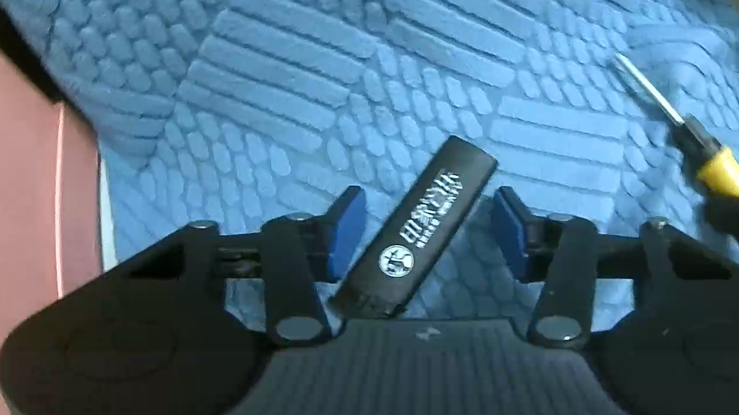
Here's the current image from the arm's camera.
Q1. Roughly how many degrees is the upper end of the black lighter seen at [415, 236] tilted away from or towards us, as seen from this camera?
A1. Away by 12°

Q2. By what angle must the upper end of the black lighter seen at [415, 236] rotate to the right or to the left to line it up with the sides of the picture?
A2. Turn it left by 35°

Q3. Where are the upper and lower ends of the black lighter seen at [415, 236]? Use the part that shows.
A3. [476, 146] and [352, 324]

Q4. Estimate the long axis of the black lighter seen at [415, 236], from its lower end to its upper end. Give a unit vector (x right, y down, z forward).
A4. x=0.58, y=-0.79, z=0.20

